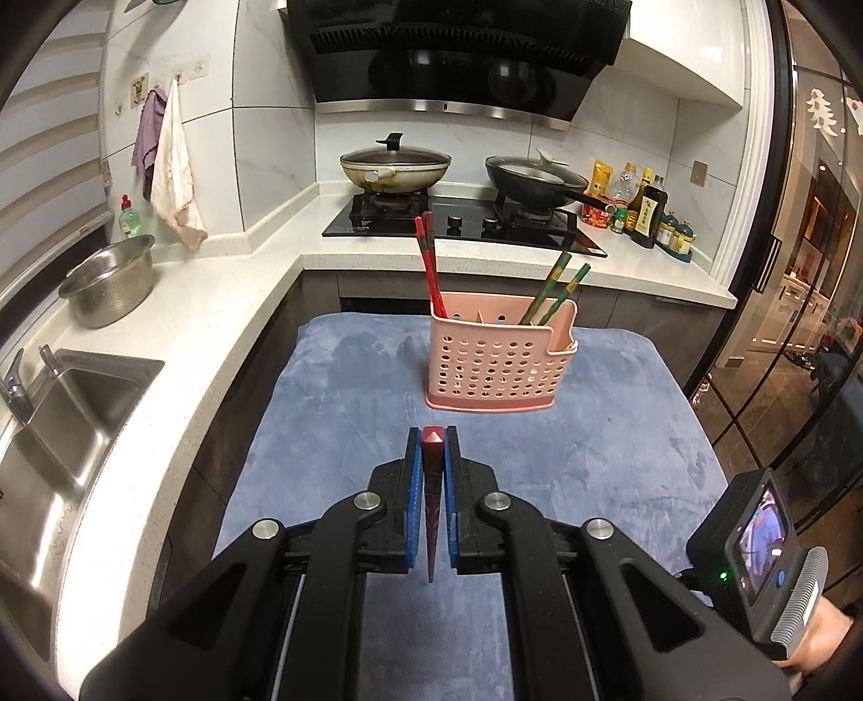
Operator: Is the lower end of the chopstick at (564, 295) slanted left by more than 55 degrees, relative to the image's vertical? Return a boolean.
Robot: False
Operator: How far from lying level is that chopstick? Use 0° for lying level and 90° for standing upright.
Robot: 61 degrees
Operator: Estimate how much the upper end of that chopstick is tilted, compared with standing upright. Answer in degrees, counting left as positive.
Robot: -23
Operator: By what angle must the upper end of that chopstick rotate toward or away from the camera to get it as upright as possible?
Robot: Turn it toward the camera by 20 degrees
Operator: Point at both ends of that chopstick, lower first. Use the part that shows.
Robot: (539, 326) and (589, 264)
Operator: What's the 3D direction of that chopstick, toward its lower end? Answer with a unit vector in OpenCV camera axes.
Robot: [-0.52, 0.72, 0.47]
